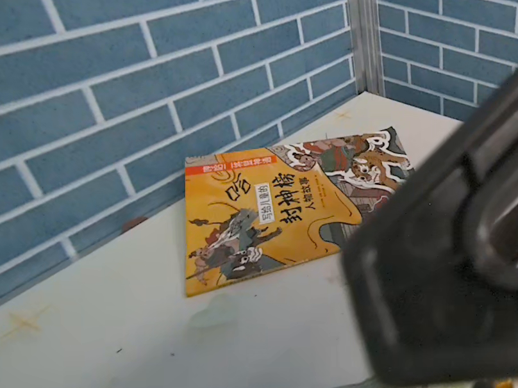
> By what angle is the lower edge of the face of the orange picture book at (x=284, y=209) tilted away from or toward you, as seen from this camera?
44° toward me.
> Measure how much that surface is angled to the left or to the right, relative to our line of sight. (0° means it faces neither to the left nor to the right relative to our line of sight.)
12° to the left.
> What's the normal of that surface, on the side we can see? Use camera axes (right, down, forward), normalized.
(-0.17, -0.70, -0.69)
